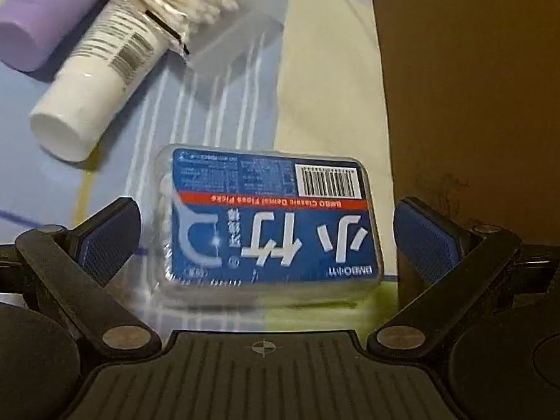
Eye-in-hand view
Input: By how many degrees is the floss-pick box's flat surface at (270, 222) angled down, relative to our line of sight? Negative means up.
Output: -19
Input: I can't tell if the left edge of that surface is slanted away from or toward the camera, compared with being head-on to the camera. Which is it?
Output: toward the camera
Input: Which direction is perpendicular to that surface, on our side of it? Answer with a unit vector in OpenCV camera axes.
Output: x=0.34, y=-0.33, z=-0.88
